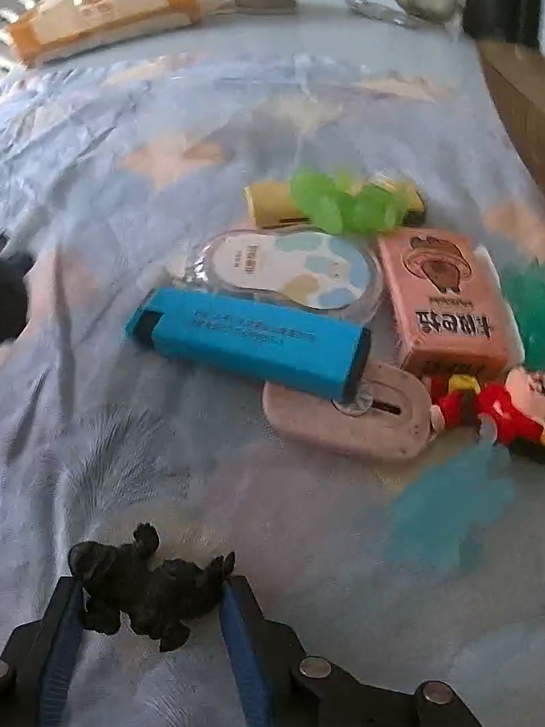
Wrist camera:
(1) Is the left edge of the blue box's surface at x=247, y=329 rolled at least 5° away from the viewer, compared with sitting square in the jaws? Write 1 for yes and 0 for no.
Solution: 1
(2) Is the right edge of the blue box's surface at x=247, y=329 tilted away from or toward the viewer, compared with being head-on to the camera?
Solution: toward
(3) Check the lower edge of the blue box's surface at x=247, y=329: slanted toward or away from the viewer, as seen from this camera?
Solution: toward
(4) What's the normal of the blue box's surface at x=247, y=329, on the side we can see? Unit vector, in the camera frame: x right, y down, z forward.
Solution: x=-0.15, y=-0.51, z=-0.85
